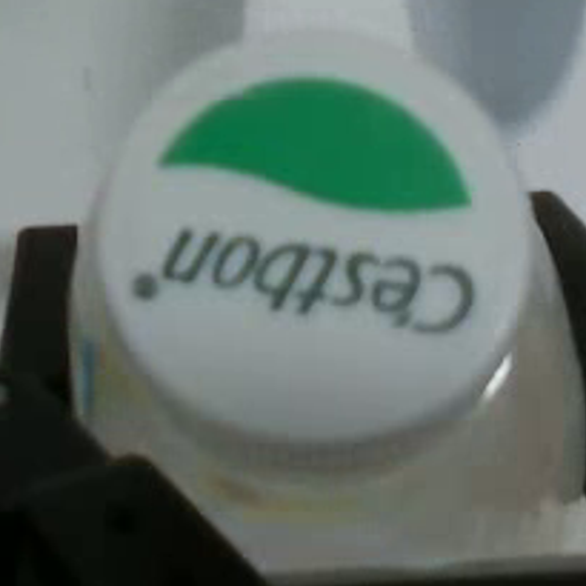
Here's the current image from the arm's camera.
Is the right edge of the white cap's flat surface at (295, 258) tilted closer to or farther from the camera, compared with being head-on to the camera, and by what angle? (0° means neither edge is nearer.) 2° closer
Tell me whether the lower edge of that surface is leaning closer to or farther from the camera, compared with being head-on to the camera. Closer
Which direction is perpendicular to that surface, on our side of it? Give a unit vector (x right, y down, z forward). (-0.04, -0.42, -0.91)
